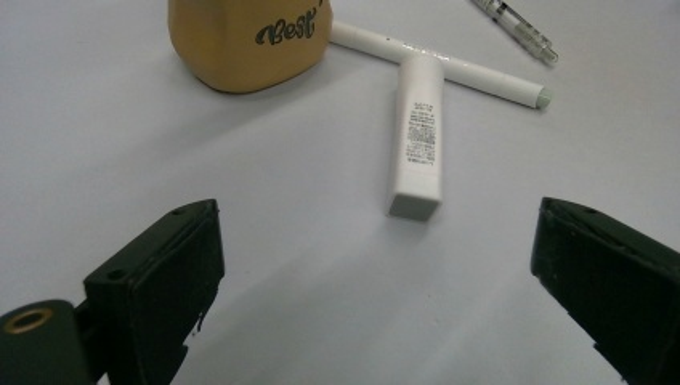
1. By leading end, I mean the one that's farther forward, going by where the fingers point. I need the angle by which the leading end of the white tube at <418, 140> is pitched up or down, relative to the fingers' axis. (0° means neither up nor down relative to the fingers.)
40° up
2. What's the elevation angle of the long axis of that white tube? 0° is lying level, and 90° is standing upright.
3°
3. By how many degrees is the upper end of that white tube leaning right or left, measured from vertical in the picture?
4° right
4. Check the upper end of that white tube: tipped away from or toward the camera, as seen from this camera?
away from the camera
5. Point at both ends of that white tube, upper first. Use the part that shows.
<424, 55> and <412, 219>
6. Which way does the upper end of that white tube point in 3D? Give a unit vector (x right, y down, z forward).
(0.17, -0.83, 0.52)
